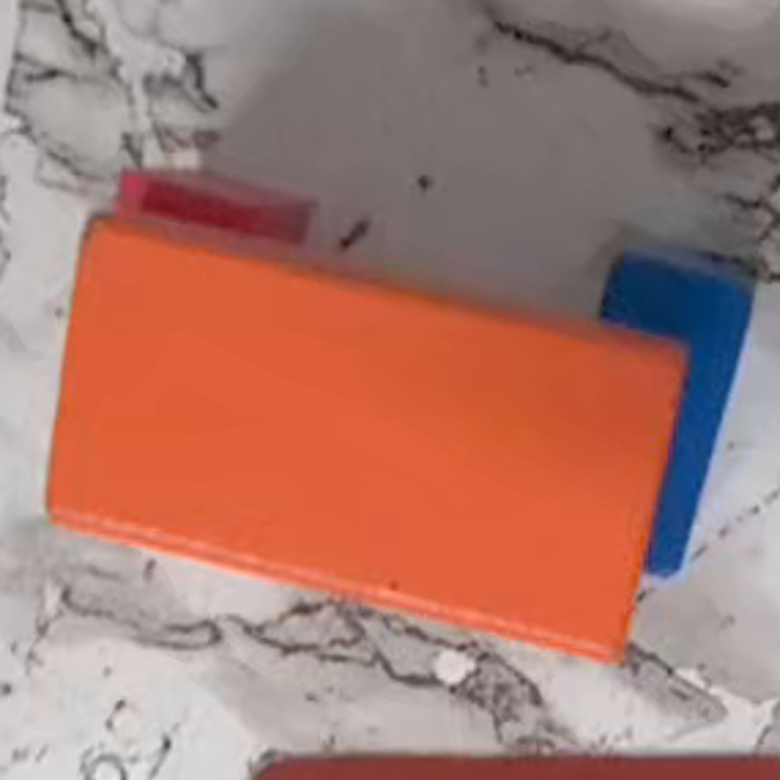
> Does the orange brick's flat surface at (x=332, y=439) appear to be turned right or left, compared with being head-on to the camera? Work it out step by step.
Normal (right, down, forward): x=-0.21, y=0.14, z=-0.97
Result: left
